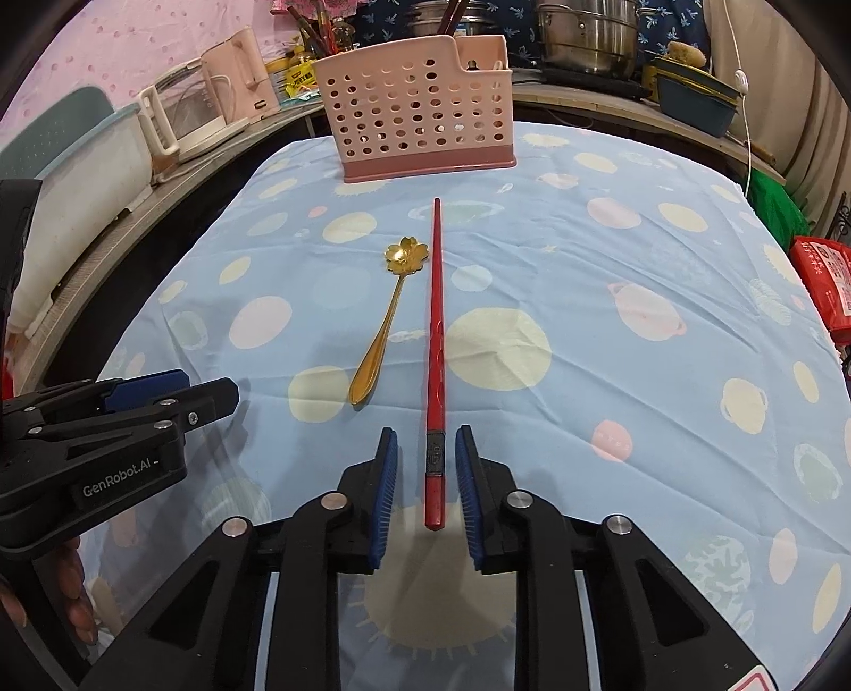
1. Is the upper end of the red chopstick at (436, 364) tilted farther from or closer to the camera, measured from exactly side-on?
farther from the camera
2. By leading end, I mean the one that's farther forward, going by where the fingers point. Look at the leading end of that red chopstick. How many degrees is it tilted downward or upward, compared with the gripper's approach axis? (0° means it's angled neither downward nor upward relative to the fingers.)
39 degrees upward
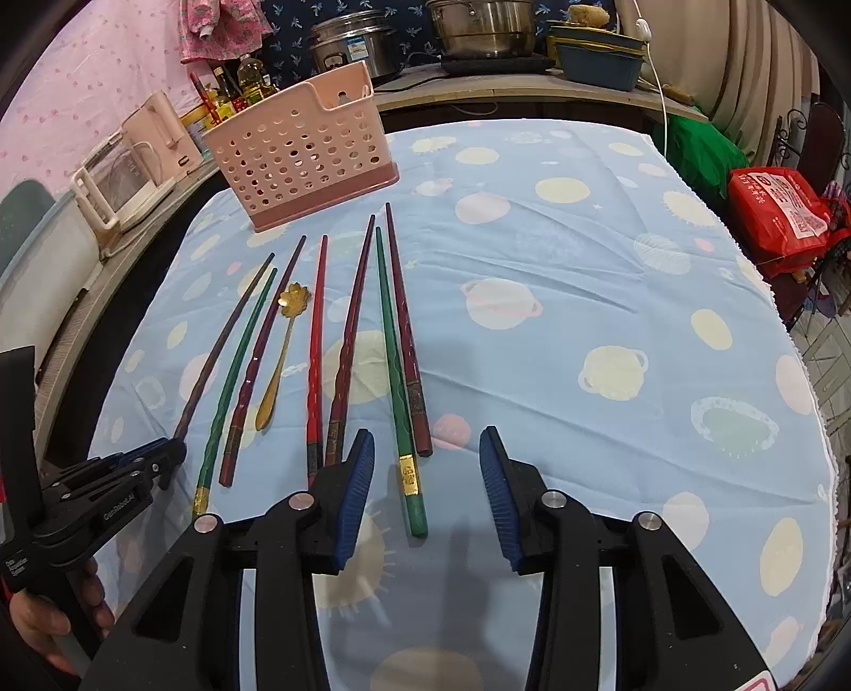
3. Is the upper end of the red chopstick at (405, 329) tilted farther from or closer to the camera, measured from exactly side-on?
farther from the camera
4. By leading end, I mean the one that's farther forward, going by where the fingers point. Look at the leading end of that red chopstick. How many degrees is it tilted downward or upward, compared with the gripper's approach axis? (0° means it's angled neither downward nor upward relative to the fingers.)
39 degrees upward
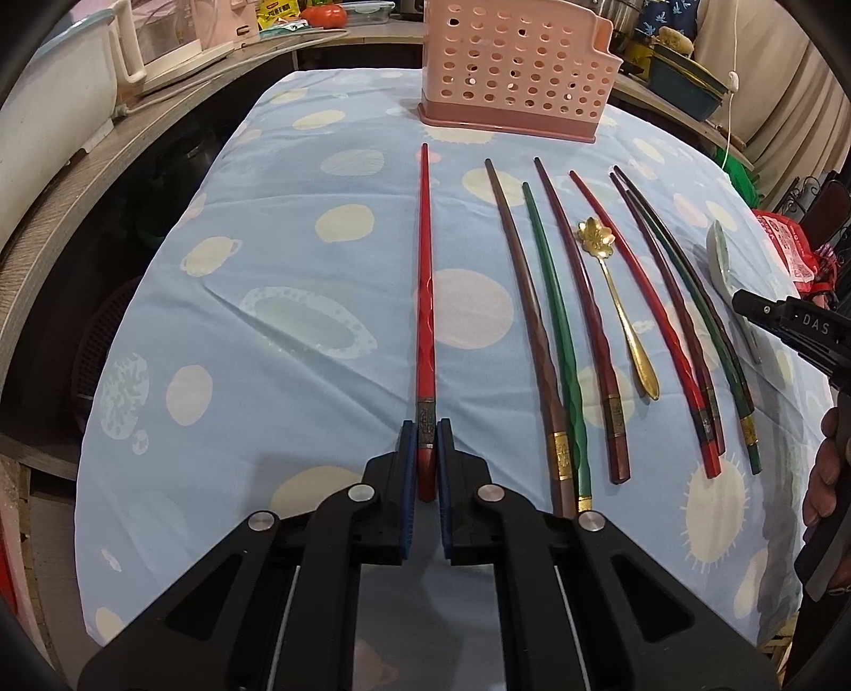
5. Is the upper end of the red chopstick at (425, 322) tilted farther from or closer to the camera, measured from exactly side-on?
farther from the camera
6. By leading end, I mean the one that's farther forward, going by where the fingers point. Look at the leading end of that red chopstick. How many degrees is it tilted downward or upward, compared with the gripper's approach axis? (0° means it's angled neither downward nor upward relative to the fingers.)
47 degrees upward
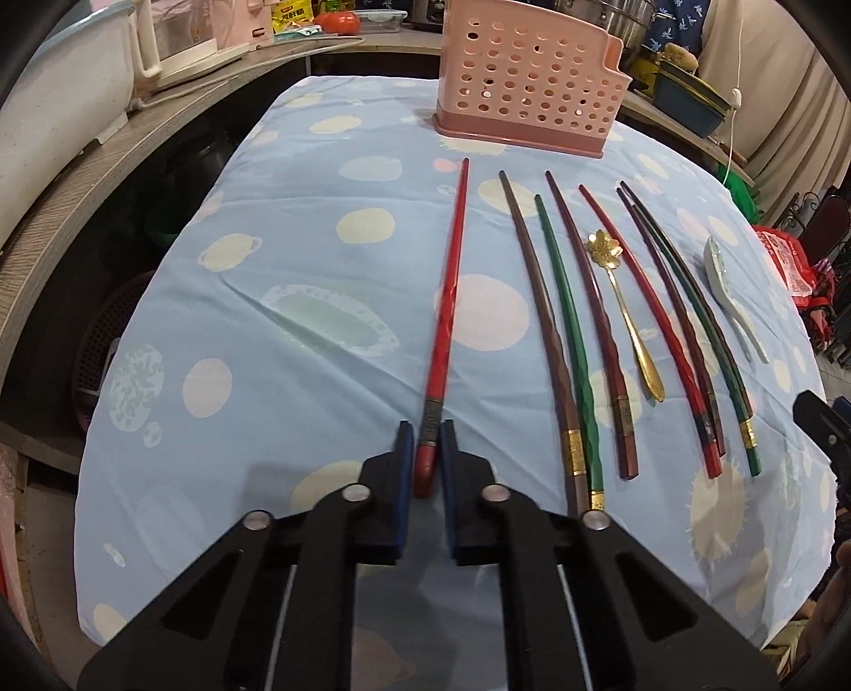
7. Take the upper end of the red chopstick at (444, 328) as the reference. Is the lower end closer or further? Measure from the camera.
closer
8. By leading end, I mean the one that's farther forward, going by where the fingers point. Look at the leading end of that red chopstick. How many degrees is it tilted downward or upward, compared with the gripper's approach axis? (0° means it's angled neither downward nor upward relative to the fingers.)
45 degrees upward
